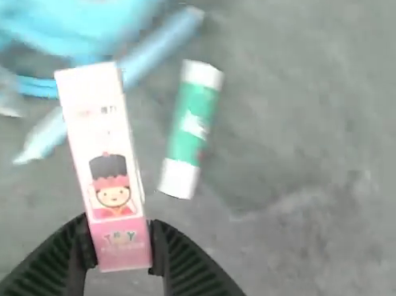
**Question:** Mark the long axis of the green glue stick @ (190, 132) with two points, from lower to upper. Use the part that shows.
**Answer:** (174, 197) and (207, 63)

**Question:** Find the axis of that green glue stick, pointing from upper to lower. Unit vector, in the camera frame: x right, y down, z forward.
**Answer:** [-0.23, 0.97, 0.05]

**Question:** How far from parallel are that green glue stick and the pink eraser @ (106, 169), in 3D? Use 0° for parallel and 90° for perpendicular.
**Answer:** 25 degrees.

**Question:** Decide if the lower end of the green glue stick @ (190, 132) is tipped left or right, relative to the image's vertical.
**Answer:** Left.

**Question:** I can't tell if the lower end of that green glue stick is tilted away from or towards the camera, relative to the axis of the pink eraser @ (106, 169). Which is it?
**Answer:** Towards the camera.

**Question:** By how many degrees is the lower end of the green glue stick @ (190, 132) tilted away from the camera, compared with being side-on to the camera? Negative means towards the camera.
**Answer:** 1

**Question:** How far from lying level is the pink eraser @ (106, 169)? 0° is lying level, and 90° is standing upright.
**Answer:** 9 degrees.

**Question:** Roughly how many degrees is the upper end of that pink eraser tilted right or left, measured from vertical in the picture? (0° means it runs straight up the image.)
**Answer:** Left by 13 degrees.

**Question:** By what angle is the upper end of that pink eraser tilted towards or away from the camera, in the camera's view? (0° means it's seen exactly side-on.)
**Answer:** Towards the camera by 20 degrees.

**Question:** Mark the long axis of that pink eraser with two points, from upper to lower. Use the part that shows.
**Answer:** (83, 66) and (129, 271)

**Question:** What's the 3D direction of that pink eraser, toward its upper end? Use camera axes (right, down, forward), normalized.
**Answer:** [-0.13, -0.95, -0.29]

